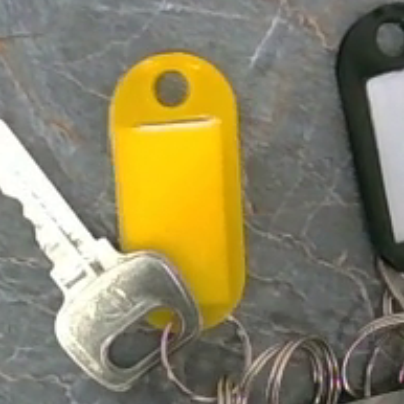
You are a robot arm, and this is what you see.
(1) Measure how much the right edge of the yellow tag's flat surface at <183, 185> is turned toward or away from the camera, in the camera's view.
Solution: 6 deg away
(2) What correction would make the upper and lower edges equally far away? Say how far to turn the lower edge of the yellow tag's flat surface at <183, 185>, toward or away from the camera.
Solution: turn it 1 deg away from the camera
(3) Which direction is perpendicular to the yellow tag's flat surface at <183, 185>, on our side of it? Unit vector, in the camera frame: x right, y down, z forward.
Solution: (0.12, 0.00, -0.99)
